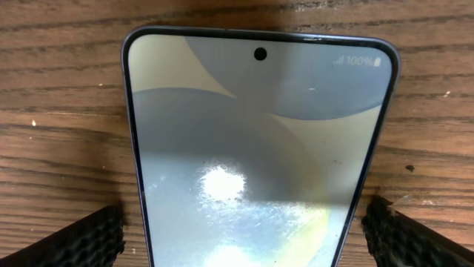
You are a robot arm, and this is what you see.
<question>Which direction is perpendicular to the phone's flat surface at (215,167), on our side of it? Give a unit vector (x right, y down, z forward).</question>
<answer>x=-0.03, y=0.41, z=-0.91</answer>
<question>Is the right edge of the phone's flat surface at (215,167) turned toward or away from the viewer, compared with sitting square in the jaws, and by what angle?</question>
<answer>toward the viewer by 2 degrees</answer>
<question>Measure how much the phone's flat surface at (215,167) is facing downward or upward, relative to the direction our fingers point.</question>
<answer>upward by 2 degrees</answer>
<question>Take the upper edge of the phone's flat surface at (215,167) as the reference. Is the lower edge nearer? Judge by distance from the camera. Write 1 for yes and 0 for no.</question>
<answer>0</answer>
